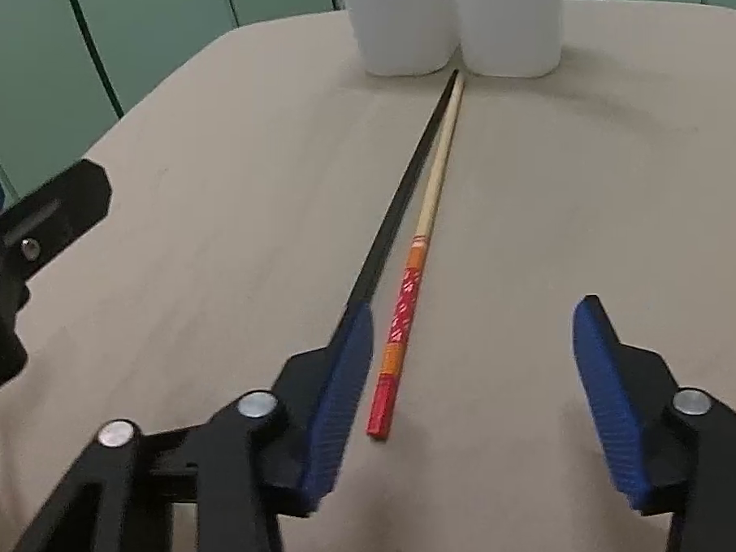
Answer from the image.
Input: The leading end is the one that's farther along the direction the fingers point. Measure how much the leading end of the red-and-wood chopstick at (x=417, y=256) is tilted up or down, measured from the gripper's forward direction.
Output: Up by 23 degrees.
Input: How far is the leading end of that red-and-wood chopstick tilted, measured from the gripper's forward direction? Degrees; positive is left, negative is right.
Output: -6
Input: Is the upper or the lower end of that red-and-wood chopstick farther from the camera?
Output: The upper end.
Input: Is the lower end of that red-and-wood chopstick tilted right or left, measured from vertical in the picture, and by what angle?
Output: Left by 13 degrees.
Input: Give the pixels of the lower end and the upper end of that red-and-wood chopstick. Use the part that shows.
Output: (x=375, y=439) and (x=462, y=72)
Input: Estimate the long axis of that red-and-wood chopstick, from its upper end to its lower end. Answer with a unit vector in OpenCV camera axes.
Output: x=-0.24, y=0.74, z=-0.62
